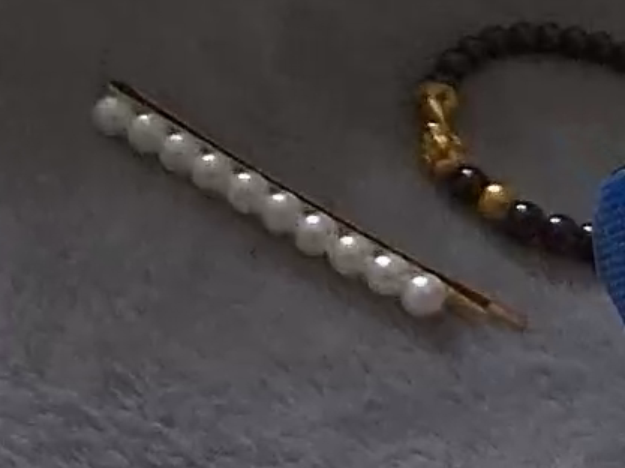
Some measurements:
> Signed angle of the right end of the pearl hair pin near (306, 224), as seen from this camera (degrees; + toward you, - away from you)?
6
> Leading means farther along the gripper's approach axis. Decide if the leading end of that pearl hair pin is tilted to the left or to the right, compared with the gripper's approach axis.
Left
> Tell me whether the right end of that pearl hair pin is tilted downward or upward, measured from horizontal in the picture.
Down
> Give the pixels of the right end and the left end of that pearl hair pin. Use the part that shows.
(517, 340) and (98, 98)
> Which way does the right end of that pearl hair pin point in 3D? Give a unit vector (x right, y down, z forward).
(0.86, 0.51, -0.09)
